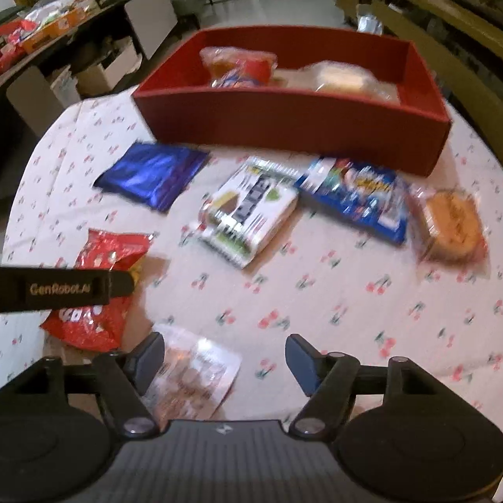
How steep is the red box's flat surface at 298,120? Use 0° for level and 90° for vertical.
90°.

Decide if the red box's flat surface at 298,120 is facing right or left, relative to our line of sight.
Left.

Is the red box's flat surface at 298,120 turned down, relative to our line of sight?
Yes.

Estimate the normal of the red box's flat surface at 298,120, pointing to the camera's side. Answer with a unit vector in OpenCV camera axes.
x=-0.27, y=0.86, z=-0.43

